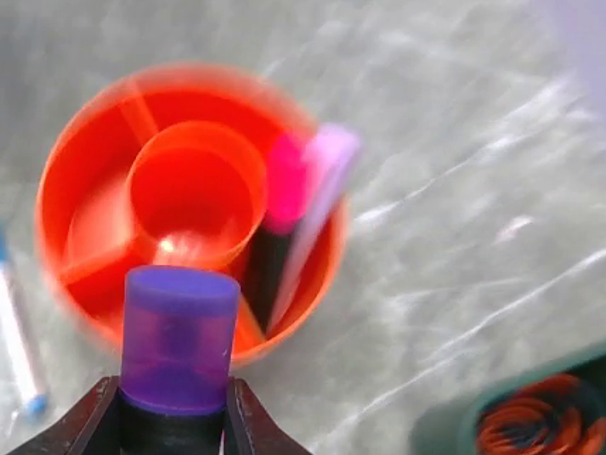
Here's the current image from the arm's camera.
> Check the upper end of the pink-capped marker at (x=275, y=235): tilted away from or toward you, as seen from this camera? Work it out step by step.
Ends: upper (x=298, y=136); lower (x=253, y=328)
Axis, lower to upper (right, down, forward): (0.22, -0.94, -0.25)
Result: Toward me.
